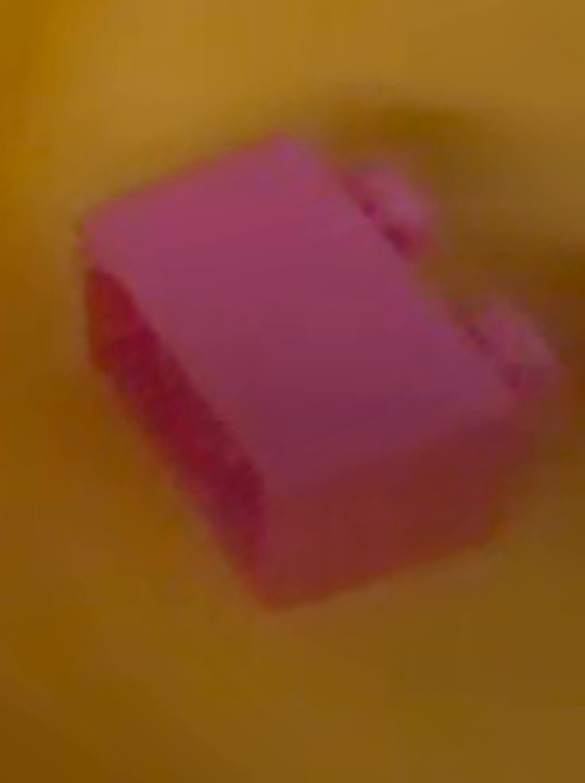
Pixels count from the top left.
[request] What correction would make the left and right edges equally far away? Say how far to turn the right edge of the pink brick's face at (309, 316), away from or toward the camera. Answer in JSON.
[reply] {"turn": "none", "degrees": 0}
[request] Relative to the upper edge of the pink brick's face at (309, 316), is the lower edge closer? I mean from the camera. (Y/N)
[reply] Y
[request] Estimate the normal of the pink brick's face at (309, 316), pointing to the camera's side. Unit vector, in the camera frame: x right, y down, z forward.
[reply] [-0.01, -0.37, -0.93]
